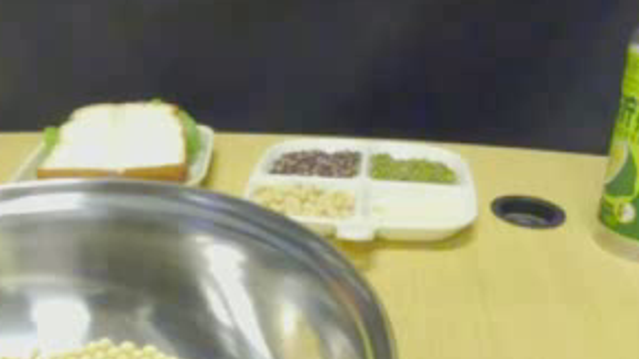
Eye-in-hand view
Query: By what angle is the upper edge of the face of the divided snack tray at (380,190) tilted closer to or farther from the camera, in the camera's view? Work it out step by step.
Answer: Normal (right, down, forward): [0.01, -0.91, -0.40]
Result: 65° farther.
